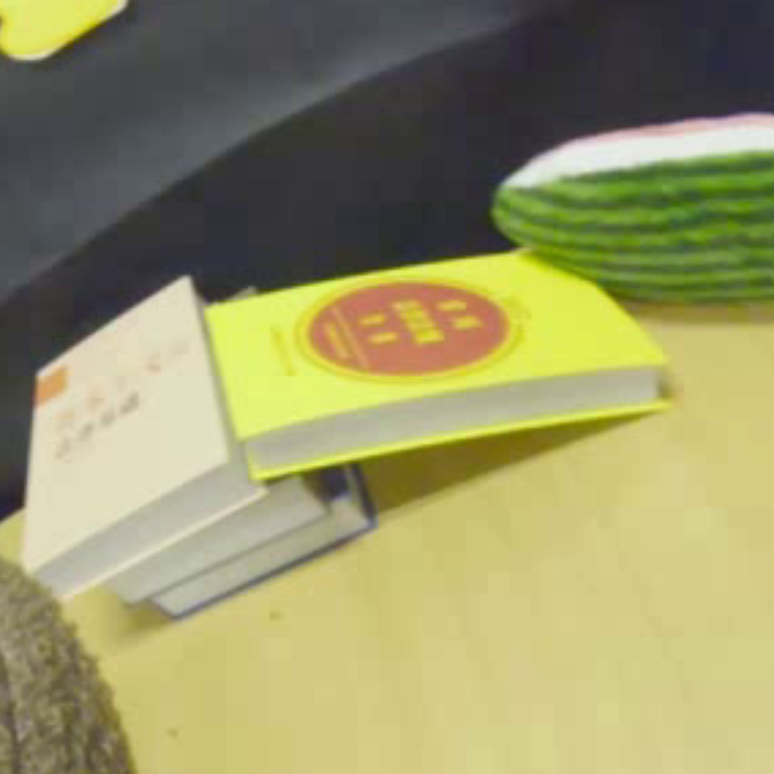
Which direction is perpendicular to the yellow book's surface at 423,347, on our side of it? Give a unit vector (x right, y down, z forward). x=-0.11, y=-0.79, z=-0.60
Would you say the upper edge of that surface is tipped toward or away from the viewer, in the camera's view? away
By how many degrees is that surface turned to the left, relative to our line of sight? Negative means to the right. 8
